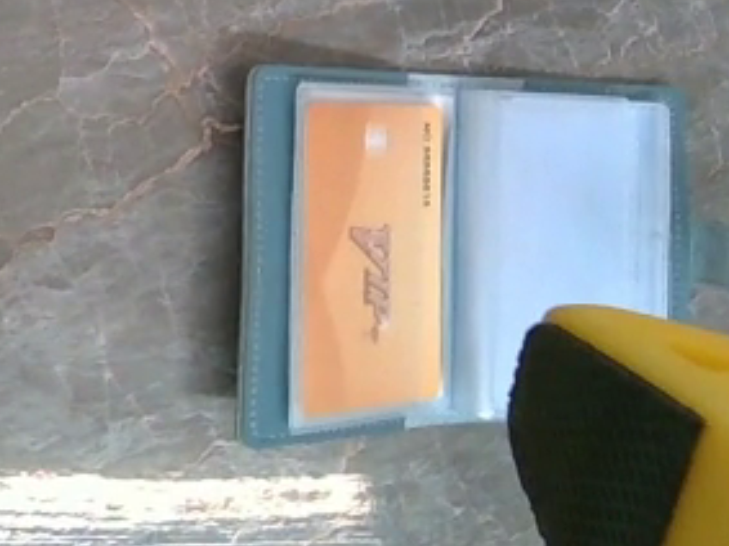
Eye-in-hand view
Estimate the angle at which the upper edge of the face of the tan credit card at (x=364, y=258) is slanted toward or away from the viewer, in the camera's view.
13 deg toward
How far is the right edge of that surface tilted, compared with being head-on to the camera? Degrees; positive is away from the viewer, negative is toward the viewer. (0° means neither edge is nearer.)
42
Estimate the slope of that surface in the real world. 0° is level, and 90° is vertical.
11 deg
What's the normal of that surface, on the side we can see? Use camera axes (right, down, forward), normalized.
x=0.66, y=0.18, z=-0.73
